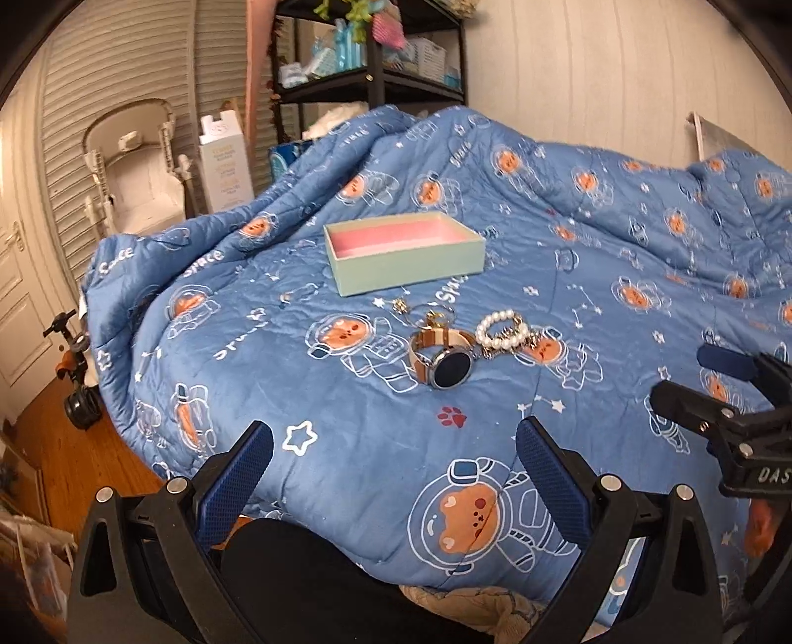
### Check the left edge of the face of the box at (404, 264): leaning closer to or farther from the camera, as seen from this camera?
Closer to the camera.

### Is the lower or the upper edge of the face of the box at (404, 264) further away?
The lower edge.

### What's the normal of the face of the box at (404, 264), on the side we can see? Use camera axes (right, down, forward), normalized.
(0.30, 0.53, -0.80)

